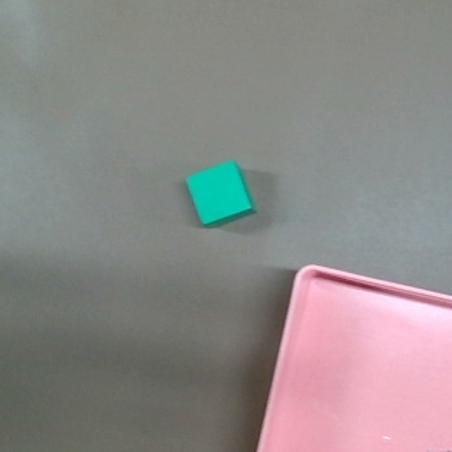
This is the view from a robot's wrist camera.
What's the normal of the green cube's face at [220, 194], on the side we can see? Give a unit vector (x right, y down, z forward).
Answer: x=-0.24, y=-0.04, z=-0.97
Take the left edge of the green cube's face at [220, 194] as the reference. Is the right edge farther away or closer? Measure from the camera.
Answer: closer
